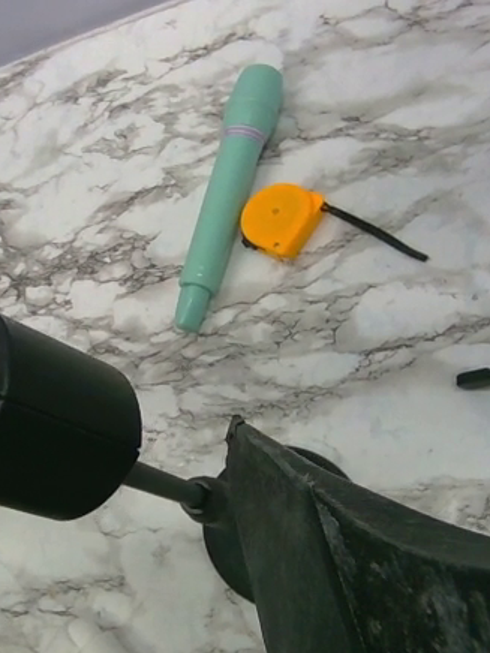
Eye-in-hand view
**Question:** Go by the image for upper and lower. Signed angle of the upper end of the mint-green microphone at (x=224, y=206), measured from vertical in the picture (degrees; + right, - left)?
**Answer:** 17

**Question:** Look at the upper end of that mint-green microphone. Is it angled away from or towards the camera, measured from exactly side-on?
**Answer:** Away

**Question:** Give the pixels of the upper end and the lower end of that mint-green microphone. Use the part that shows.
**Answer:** (x=268, y=66) and (x=184, y=331)

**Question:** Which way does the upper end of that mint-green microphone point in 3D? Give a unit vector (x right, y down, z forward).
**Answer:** [0.27, -0.94, 0.22]

